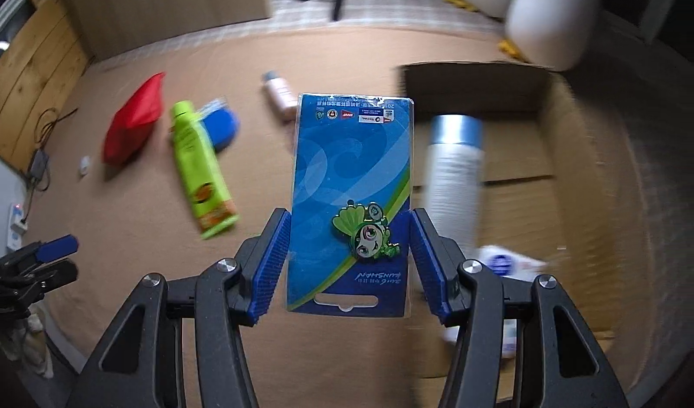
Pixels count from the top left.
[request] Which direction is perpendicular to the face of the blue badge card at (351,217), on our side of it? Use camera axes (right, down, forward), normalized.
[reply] [-0.04, -0.03, -1.00]
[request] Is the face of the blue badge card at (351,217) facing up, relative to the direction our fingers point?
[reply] Yes.
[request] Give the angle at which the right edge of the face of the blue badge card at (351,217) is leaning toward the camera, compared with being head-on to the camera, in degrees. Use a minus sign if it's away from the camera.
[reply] 1
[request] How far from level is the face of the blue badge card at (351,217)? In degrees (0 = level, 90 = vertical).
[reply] 16 degrees.
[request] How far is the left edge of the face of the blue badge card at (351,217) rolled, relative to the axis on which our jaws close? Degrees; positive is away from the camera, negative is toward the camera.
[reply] 2
